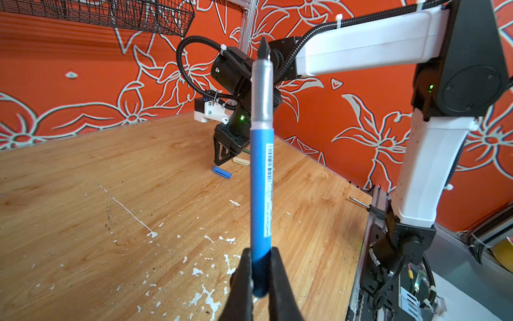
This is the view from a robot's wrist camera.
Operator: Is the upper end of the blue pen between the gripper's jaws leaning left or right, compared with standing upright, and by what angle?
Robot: 21 deg left.
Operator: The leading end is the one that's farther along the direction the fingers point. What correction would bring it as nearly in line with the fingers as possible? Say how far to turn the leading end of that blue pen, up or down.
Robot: Turn it 69 deg down.
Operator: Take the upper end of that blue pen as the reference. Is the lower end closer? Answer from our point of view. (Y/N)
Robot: N
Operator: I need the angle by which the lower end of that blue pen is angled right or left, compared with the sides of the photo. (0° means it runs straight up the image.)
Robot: 1 deg left.
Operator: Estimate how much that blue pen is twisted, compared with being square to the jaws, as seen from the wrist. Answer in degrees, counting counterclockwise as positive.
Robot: -1
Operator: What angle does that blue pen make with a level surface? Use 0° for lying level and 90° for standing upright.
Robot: 57 deg.
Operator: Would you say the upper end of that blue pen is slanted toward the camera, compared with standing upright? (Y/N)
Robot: N
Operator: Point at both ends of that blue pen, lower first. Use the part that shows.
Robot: column 260, row 297 and column 263, row 37
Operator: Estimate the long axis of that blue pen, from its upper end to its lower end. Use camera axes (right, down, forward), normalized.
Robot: x=-0.01, y=0.99, z=0.12
